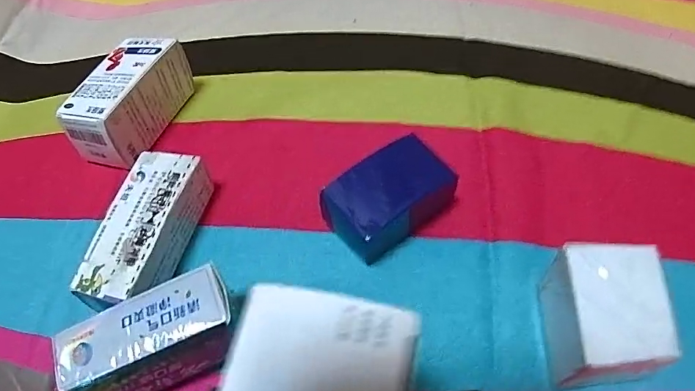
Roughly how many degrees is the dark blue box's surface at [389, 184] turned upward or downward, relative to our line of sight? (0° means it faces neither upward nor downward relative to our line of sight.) 32° up
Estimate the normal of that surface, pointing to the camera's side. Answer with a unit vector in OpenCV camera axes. [0.01, -0.50, -0.87]
